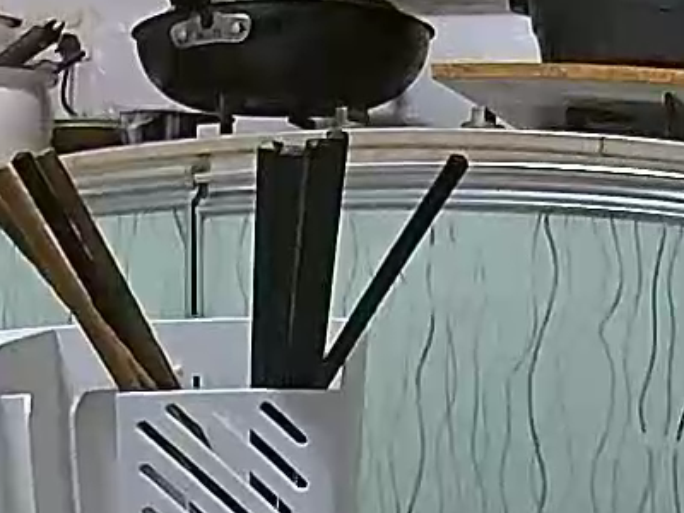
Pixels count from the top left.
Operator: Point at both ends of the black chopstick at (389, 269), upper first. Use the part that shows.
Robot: (462, 154) and (319, 387)
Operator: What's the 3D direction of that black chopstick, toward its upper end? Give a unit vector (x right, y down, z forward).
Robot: (0.46, -0.85, -0.27)
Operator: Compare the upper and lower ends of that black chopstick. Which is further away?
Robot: Lower
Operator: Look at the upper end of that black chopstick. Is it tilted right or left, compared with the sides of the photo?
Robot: Right
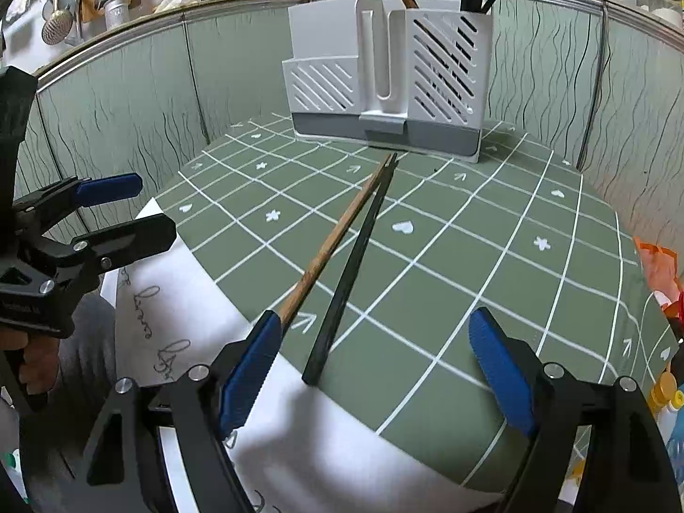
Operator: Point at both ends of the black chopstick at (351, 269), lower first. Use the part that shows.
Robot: (307, 385) and (396, 153)
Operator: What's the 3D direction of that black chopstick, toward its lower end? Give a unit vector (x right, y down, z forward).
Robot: (-0.30, 0.70, -0.64)
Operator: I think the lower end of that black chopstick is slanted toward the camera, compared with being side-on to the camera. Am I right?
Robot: Yes
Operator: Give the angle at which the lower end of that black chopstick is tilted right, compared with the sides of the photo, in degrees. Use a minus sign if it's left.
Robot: -21
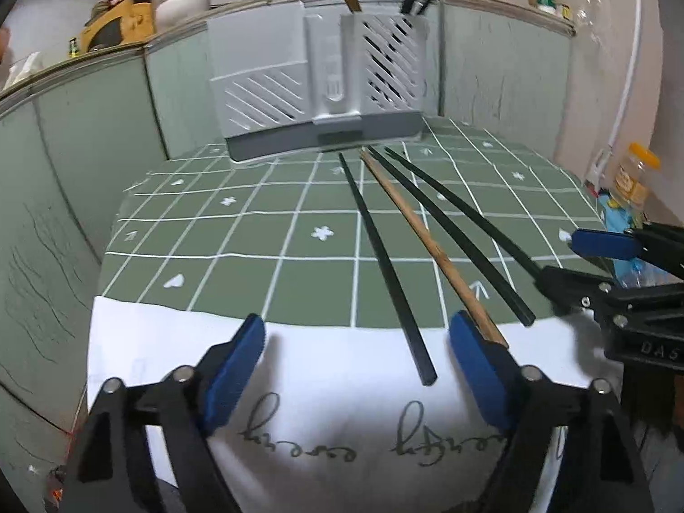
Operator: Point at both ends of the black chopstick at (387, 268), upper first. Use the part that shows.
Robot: (339, 153) and (431, 384)
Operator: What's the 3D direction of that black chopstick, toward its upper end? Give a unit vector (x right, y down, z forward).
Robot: (-0.17, -0.67, 0.72)
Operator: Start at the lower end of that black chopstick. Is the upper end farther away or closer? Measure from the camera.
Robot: Farther away
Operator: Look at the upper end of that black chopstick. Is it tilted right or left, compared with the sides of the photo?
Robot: Left
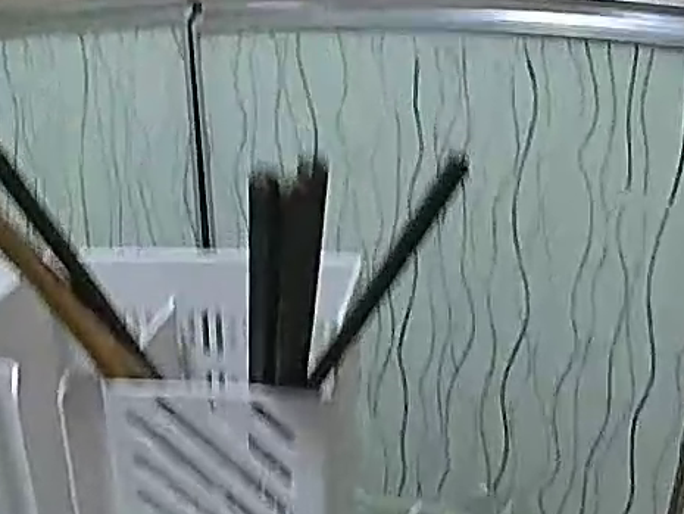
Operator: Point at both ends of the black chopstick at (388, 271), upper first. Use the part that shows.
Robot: (464, 156) and (311, 386)
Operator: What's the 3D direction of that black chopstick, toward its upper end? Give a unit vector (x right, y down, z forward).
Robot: (0.46, -0.73, -0.51)
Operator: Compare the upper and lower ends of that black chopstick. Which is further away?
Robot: Lower
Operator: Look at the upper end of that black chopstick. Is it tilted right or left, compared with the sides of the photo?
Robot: Right
